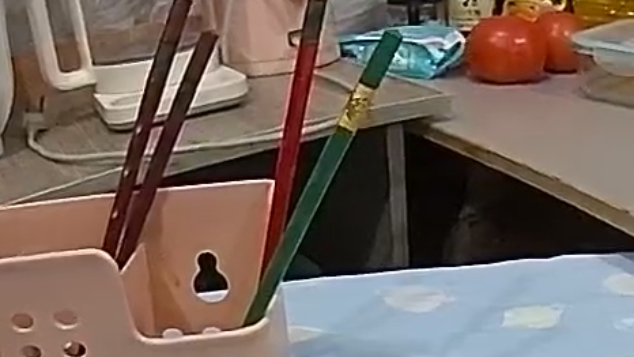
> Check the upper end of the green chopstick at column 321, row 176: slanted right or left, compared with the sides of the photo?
Right
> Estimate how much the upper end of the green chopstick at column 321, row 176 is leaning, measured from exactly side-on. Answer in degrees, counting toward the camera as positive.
16
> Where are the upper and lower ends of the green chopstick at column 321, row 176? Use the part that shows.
column 397, row 28 and column 249, row 326
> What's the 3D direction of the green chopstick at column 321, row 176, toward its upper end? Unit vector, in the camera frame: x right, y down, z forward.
x=0.41, y=-0.87, z=-0.27
